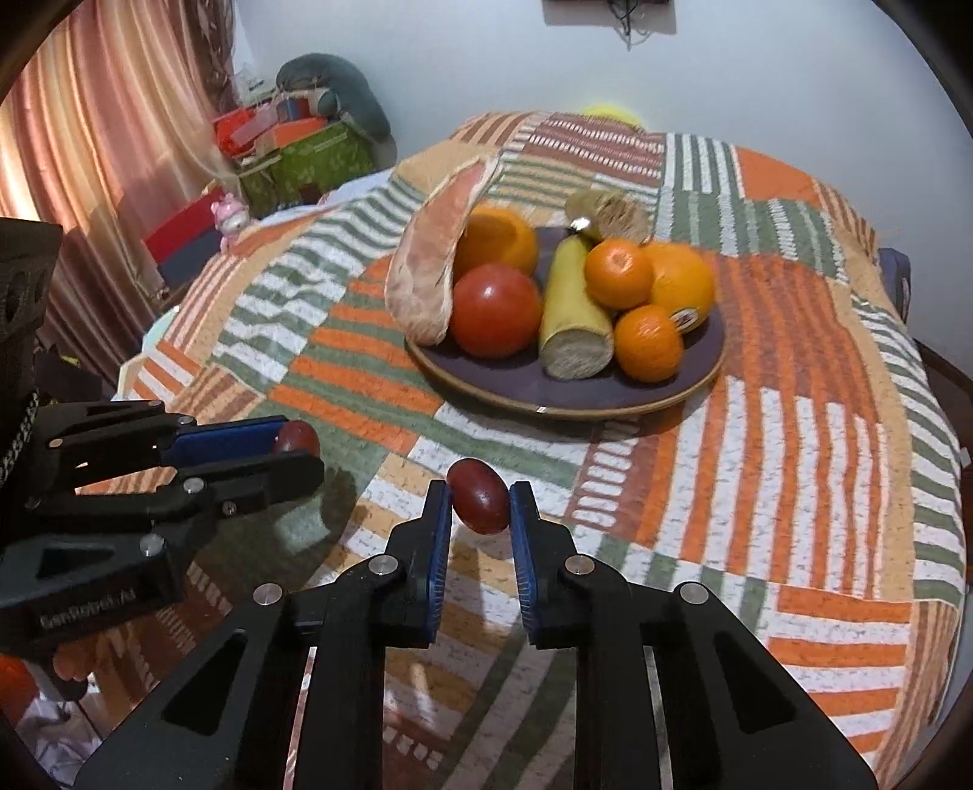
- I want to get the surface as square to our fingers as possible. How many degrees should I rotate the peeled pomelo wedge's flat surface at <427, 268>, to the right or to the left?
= turn it 26° to the right
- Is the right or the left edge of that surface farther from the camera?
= the left edge
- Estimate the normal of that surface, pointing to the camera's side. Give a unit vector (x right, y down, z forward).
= x=-0.40, y=0.04, z=-0.91
